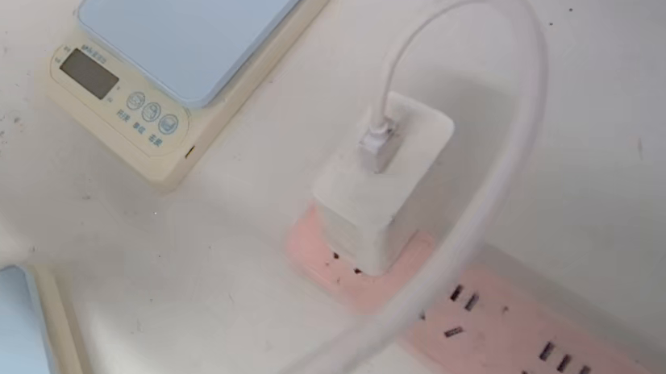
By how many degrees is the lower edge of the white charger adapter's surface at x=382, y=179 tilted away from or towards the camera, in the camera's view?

23° towards

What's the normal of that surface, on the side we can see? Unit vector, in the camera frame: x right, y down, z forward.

[-0.04, -0.38, -0.92]

